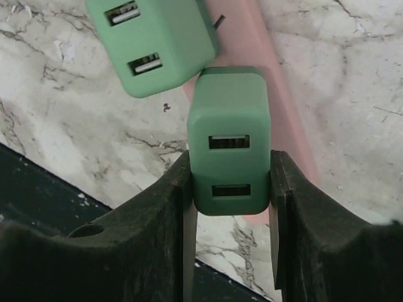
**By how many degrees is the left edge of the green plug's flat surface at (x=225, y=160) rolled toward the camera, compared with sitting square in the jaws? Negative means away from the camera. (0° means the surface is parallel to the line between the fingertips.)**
1

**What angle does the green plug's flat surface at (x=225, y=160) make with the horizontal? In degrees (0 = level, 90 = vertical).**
12°

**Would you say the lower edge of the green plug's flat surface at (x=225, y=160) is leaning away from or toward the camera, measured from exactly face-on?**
Away from the camera

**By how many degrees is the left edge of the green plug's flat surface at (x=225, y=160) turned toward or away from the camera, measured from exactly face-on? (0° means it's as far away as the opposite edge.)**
Away from the camera by 3°

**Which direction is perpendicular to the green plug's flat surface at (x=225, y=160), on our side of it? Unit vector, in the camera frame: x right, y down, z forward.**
(-0.10, 0.48, -0.87)

